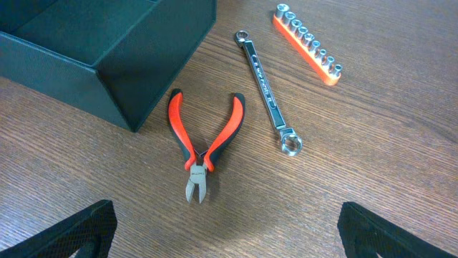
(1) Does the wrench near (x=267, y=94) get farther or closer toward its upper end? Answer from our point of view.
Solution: Farther.
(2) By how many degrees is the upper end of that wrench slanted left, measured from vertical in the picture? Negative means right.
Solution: 23
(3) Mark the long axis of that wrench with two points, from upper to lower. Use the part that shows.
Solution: (x=240, y=30) and (x=293, y=156)
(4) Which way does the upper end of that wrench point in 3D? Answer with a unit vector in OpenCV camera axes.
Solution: (-0.26, -0.86, 0.44)
